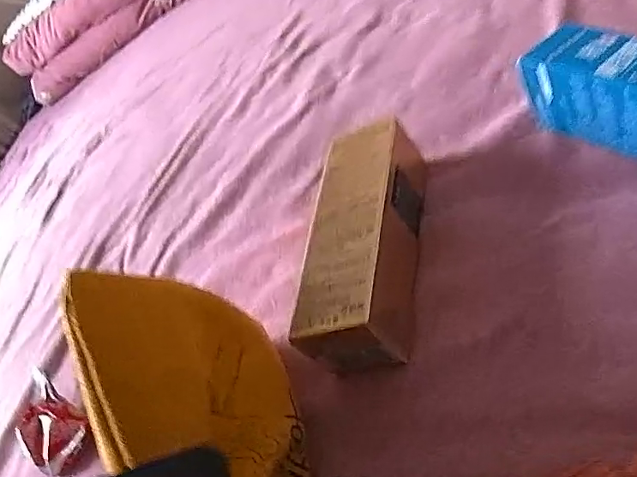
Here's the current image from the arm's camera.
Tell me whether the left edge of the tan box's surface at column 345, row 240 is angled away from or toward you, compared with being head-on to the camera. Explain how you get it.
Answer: Normal (right, down, forward): x=-0.53, y=-0.59, z=-0.61
Result: away from me
